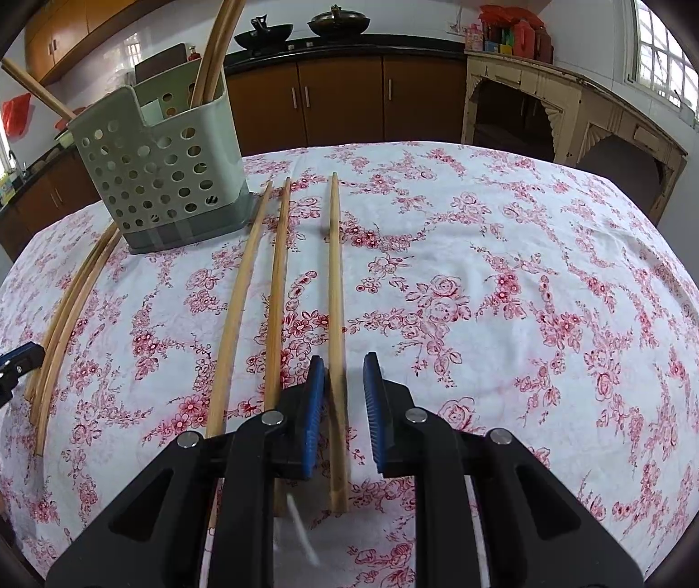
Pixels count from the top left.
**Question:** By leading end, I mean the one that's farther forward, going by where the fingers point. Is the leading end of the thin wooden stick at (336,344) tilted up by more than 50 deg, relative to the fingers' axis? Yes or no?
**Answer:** no

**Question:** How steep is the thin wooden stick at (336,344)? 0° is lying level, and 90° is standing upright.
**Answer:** 0 deg

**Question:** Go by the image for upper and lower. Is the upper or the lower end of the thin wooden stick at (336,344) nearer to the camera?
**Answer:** the lower end

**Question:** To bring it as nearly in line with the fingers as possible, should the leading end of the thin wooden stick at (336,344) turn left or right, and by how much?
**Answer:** turn it right by 2 deg

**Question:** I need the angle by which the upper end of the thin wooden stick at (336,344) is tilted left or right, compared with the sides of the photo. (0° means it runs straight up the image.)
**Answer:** left by 1 deg

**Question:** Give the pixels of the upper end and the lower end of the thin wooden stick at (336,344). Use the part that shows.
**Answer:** (334,173) and (340,512)

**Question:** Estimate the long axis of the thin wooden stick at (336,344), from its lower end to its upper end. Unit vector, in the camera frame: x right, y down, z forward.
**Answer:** (-0.04, -0.76, 0.65)

